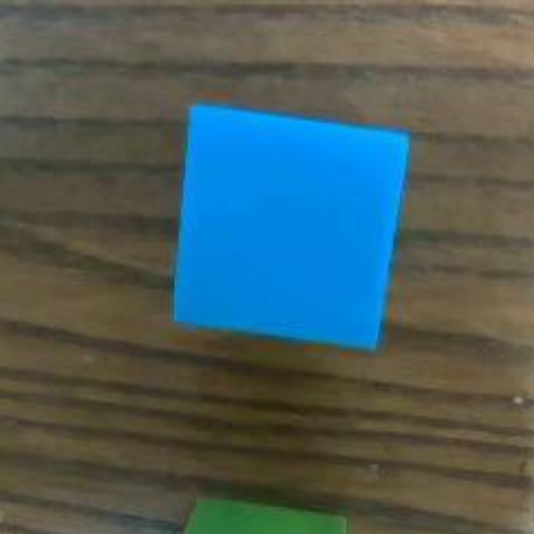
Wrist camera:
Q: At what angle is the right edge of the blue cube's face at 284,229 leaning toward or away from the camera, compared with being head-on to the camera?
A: 2° toward
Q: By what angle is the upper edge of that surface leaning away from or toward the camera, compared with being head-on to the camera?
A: 2° toward
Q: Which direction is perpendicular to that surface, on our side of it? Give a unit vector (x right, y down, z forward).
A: (-0.06, 0.09, -0.99)
